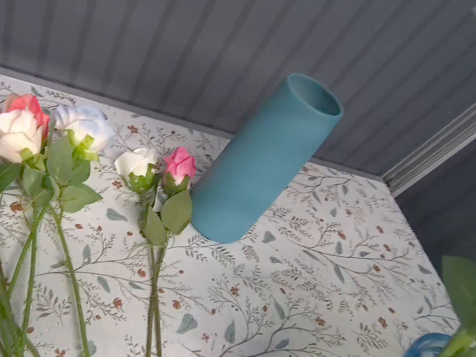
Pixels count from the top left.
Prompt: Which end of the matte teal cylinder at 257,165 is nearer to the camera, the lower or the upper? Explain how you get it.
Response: Ends: lower 198,231; upper 326,88
Axis, upper to lower (right, down, forward): x=-0.58, y=0.64, z=0.50
Result: the upper end

